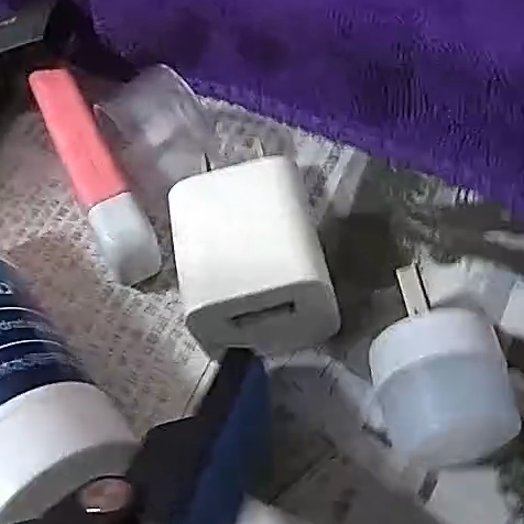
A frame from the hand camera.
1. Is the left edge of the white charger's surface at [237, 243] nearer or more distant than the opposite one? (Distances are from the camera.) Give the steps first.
Normal (right, down, forward): [-0.22, -0.48, -0.85]
Result: More distant.
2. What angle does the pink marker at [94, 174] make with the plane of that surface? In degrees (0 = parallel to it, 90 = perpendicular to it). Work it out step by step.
Ends: upper [48, 65]; lower [146, 280]
Axis, lower to upper (right, down, forward): [-0.48, -0.73, 0.49]
Other normal: [-0.22, -0.48, -0.85]
Result: 2°.
